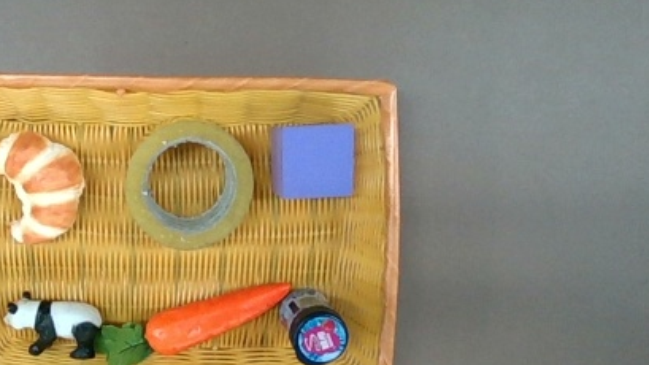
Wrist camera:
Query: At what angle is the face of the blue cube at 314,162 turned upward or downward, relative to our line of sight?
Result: 2 degrees down
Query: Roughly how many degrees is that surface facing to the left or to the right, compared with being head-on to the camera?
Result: 12 degrees right
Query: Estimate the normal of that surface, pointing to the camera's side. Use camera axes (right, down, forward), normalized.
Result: x=0.22, y=0.07, z=-0.97
